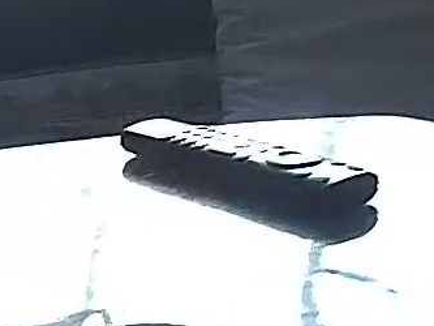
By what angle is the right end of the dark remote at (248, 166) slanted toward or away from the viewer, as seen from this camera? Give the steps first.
Ends: right (374, 199); left (121, 135)
Axis, left to right (right, down, forward): (0.68, 0.18, -0.71)
Result: Toward by 44°
